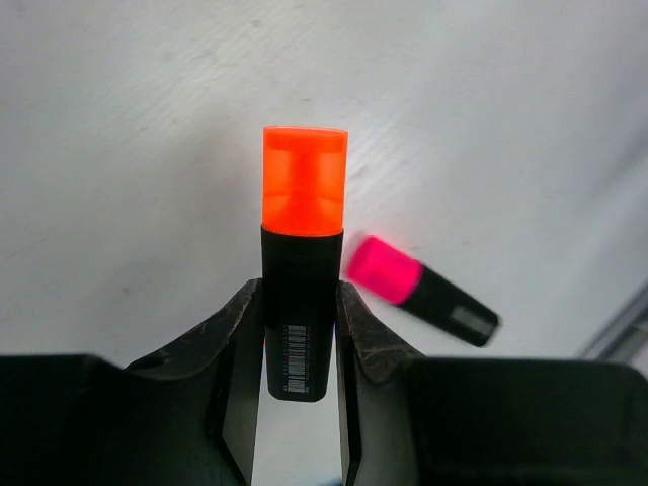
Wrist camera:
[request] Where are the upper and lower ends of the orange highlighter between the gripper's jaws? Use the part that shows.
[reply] (310, 127) and (294, 400)
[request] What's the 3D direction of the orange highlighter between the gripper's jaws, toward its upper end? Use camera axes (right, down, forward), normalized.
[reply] x=0.07, y=-0.93, z=-0.35
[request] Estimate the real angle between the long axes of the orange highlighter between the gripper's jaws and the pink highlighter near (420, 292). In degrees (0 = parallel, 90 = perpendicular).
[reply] 59 degrees
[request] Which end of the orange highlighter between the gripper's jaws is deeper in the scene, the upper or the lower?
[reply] the lower end
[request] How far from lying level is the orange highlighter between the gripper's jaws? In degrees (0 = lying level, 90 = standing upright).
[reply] 9 degrees
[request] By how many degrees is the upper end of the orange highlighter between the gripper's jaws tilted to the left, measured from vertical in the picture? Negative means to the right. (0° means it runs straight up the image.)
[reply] -3
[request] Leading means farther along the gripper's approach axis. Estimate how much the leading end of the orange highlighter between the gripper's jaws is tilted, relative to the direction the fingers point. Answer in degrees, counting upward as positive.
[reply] 61
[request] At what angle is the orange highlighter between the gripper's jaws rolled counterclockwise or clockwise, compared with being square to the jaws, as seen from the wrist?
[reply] 4 degrees clockwise
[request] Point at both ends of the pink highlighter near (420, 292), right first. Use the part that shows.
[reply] (492, 335) and (354, 253)
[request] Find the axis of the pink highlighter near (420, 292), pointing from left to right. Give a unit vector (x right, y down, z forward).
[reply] x=0.79, y=0.46, z=0.40
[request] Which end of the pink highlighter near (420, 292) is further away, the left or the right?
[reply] the right end
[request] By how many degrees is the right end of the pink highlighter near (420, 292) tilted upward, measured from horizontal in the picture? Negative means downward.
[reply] -31
